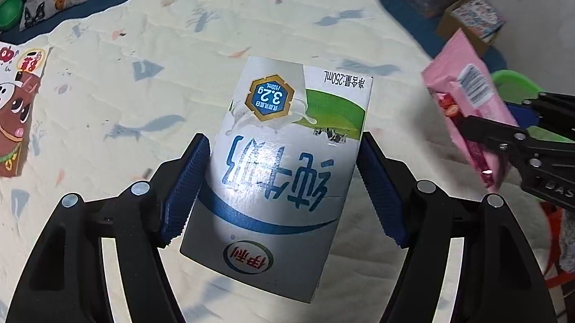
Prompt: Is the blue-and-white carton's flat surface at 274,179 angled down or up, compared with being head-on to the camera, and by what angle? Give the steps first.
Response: Normal (right, down, forward): x=-0.14, y=-0.14, z=-0.98
Result: Up by 4 degrees

